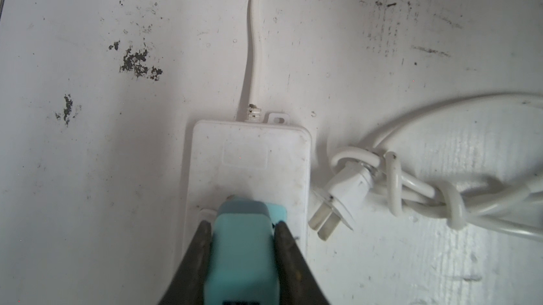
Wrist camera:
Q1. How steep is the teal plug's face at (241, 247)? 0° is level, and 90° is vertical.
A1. 69 degrees

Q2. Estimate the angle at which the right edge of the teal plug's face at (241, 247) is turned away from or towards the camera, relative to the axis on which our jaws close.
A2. 4 degrees towards

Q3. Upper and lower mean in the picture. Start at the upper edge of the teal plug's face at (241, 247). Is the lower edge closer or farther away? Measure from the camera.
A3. closer

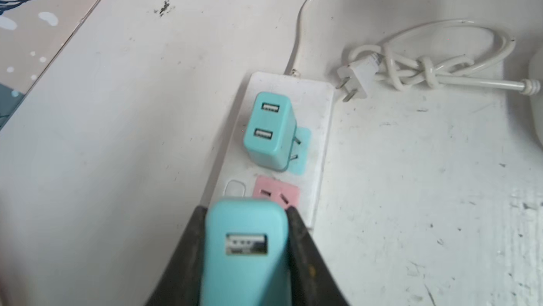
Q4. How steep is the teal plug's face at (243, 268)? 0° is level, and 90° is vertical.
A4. 20 degrees

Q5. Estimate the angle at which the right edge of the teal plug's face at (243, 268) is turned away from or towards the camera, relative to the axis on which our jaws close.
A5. 1 degree away

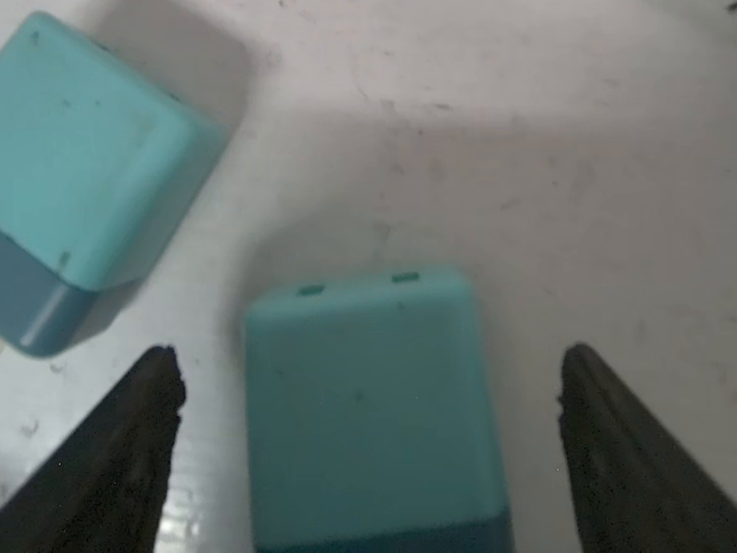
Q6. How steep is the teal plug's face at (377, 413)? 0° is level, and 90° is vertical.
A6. 4 degrees

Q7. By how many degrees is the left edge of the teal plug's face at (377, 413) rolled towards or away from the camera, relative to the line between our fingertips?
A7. 1 degree towards

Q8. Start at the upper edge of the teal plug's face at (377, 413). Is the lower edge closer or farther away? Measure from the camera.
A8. farther away

